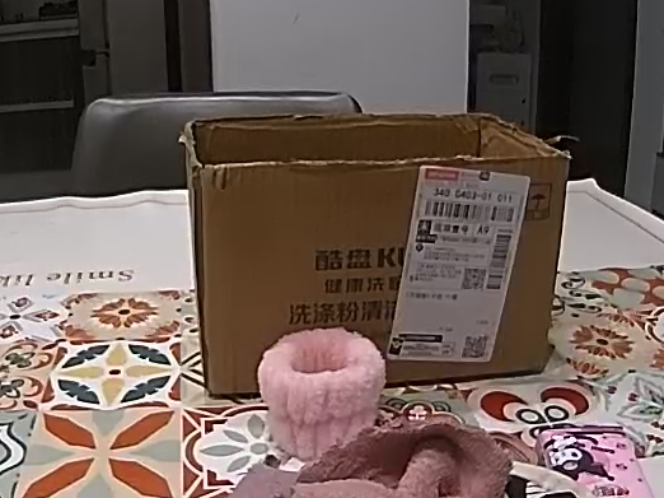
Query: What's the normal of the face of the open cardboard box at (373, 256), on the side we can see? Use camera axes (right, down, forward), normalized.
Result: [0.20, 0.35, -0.92]
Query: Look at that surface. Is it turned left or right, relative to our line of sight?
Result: Right
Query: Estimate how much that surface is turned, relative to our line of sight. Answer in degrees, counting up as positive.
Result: -22
